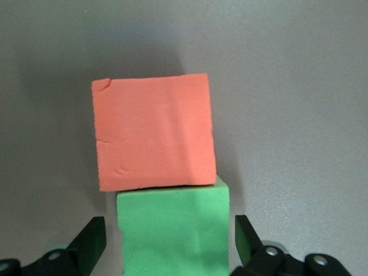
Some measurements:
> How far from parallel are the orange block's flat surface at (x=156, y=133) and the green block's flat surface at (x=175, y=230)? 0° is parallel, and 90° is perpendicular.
2 degrees.
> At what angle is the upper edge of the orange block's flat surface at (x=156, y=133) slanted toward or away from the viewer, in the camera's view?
Away by 4 degrees.
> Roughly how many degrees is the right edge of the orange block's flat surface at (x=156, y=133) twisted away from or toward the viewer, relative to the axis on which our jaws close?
Away by 1 degree.
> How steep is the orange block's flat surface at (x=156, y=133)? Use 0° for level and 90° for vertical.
6 degrees.
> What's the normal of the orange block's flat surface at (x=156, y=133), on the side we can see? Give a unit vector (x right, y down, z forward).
x=0.02, y=-0.05, z=-1.00
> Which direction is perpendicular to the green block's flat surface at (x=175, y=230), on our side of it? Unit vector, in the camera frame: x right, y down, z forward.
x=0.00, y=-0.03, z=-1.00
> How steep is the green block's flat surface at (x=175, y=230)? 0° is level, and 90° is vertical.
5 degrees.
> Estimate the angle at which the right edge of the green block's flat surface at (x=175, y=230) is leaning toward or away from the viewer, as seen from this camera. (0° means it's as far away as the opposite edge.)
Toward by 2 degrees.
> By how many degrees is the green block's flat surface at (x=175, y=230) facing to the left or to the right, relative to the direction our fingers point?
0 degrees.
